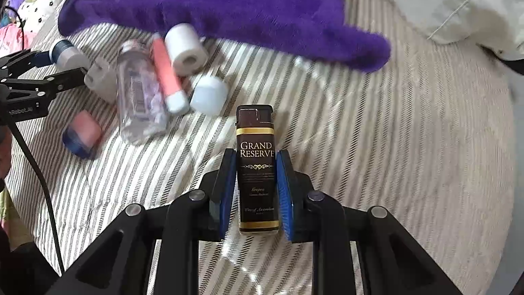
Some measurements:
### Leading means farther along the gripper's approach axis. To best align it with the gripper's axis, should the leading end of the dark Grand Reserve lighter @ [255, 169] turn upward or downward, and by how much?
turn it down by 49 deg

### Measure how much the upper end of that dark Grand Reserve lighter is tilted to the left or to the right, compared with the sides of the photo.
left by 3 deg

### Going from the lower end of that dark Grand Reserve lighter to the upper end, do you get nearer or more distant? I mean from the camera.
more distant

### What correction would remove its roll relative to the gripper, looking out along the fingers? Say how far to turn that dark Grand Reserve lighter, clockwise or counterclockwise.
turn it CW by 3 deg

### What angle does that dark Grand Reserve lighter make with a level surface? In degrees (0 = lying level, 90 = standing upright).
3 deg

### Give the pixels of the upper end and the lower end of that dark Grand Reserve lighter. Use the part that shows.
[253, 104] and [258, 233]

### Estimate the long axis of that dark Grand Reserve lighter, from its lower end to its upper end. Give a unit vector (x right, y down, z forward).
(-0.05, -0.97, 0.24)

